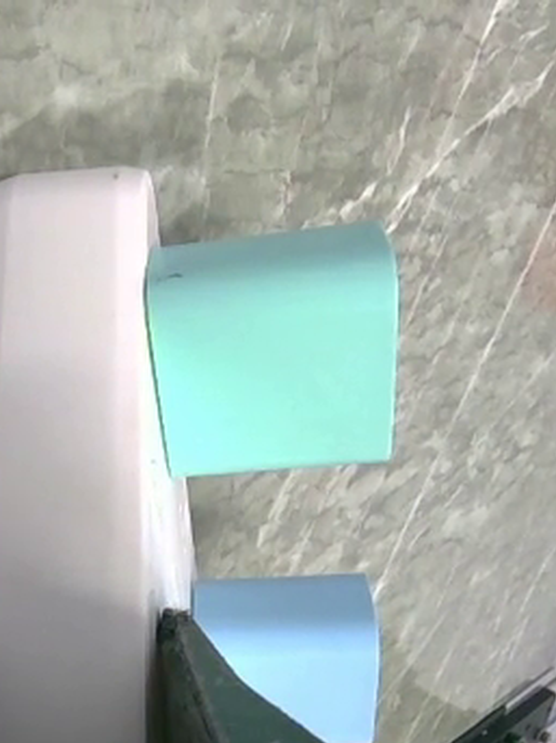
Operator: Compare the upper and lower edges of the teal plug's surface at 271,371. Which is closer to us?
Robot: the upper edge
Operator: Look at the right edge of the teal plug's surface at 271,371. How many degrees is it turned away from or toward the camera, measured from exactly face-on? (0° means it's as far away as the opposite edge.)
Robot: away from the camera by 5 deg
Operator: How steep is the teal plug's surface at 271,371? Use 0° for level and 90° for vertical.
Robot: 47 deg
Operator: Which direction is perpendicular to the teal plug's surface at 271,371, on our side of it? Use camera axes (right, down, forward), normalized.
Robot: x=0.08, y=0.38, z=-0.92
